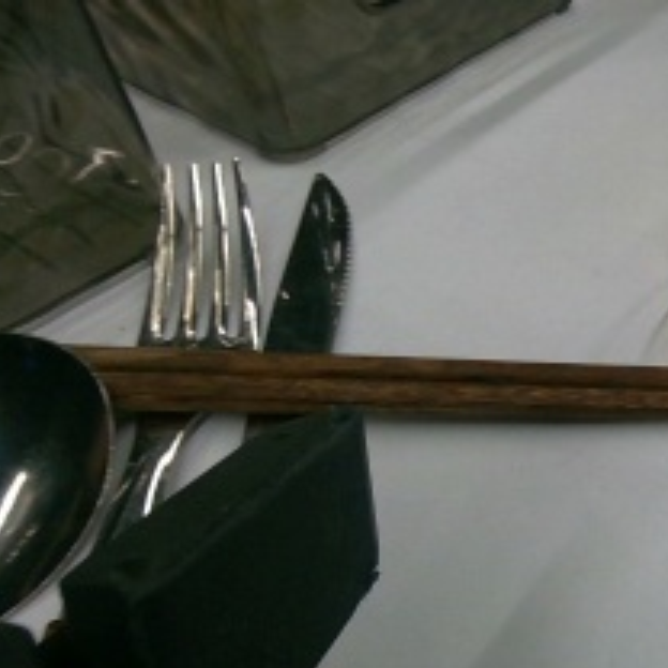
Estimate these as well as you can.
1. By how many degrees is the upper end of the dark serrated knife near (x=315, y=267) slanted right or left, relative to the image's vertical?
10° right
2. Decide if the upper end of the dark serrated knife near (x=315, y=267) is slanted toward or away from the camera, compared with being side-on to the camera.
Away from the camera
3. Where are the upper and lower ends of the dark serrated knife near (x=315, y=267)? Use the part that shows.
(x=332, y=177) and (x=299, y=355)
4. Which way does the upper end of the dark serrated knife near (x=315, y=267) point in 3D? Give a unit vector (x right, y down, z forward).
x=0.11, y=-0.73, z=0.68
